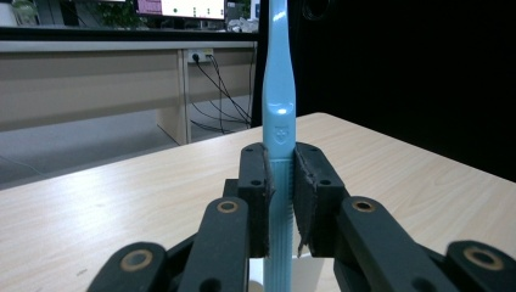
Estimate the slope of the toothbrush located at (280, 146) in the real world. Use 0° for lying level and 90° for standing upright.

71°

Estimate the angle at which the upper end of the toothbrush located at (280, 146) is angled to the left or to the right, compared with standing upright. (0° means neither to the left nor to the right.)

Left by 8°

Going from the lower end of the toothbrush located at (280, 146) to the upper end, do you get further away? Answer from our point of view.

No

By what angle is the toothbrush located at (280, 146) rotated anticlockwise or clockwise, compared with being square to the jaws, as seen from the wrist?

Anticlockwise by 1°

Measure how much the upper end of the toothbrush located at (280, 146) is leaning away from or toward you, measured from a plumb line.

Away by 18°

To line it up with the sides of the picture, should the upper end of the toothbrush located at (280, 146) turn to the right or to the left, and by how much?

Turn it right by 1°

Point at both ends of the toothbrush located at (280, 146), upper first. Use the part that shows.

(278, 0) and (282, 291)

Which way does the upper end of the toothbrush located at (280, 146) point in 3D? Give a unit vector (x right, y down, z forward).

x=-0.02, y=-0.99, z=-0.13

